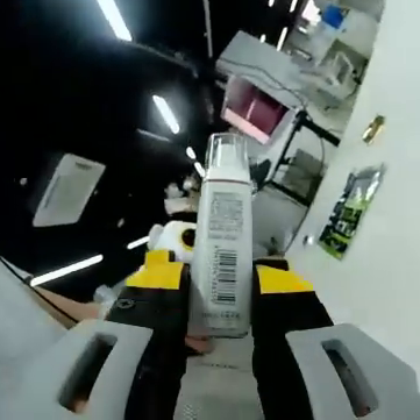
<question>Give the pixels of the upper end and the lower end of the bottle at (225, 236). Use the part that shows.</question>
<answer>(230, 133) and (219, 337)</answer>
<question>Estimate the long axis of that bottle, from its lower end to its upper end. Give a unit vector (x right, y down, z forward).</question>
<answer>[0.08, -0.89, 0.45]</answer>
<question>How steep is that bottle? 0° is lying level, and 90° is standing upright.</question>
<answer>25°.</answer>
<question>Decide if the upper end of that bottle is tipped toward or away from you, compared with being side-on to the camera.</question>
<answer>Away from me.</answer>
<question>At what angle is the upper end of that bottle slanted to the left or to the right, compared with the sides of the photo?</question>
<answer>3° to the right.</answer>
